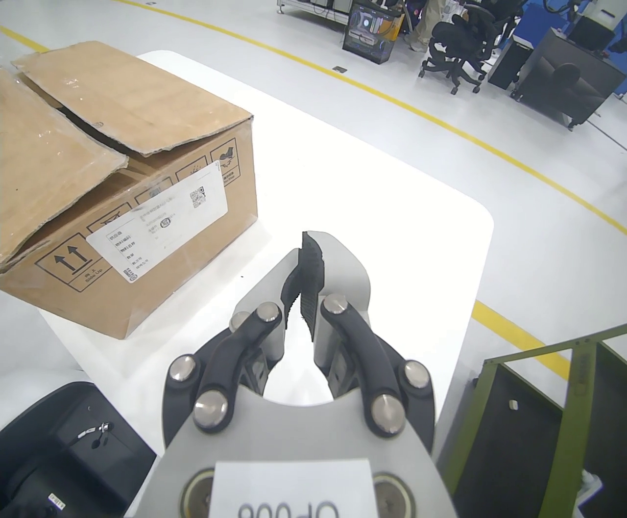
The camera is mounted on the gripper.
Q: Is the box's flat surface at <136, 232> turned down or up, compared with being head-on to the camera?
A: Down.
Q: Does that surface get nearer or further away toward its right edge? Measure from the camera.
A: Further away.
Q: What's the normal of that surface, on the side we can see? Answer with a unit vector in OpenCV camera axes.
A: x=0.81, y=0.56, z=-0.19
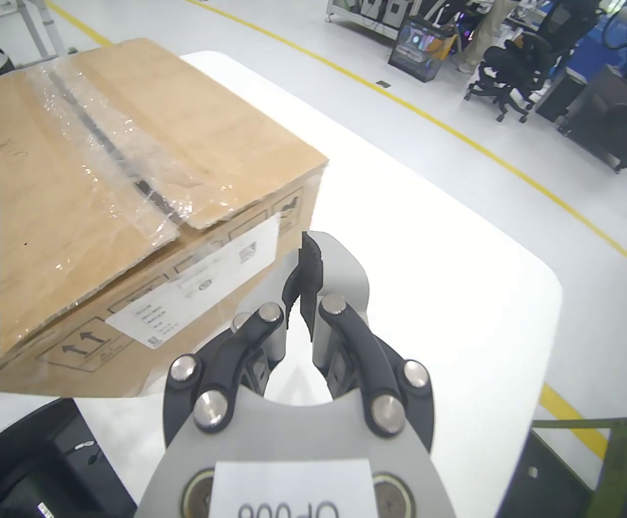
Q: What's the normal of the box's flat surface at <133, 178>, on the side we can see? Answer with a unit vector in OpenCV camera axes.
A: x=0.16, y=-0.52, z=-0.84
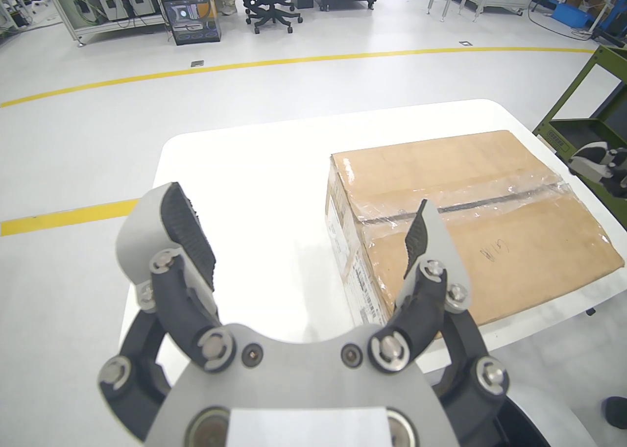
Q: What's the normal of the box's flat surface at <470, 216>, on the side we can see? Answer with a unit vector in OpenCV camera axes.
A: x=0.02, y=-0.46, z=-0.89
